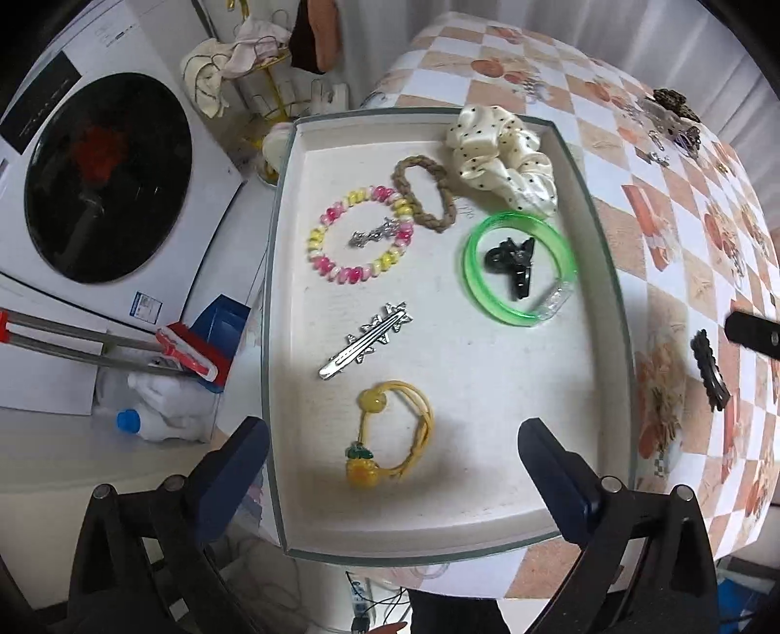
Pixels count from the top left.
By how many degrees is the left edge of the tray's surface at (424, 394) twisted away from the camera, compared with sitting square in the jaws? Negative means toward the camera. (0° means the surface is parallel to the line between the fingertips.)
2
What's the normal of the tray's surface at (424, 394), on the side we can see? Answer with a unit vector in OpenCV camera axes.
x=-0.04, y=-0.25, z=-0.97
